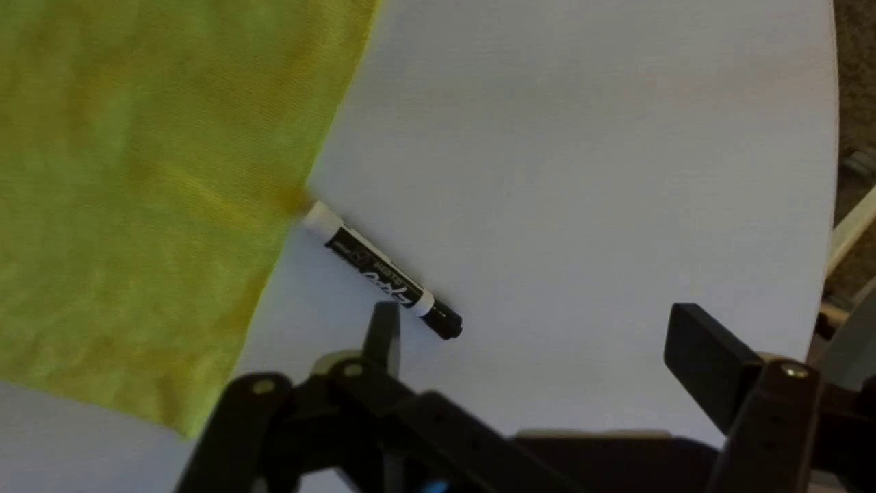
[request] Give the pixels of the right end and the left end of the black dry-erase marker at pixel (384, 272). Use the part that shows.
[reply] (459, 334) and (307, 210)
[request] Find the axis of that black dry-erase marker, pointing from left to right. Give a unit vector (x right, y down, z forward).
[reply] [0.68, 0.61, 0.41]
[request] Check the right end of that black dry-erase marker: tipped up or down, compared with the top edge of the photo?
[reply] down
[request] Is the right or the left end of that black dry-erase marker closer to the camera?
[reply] the left end
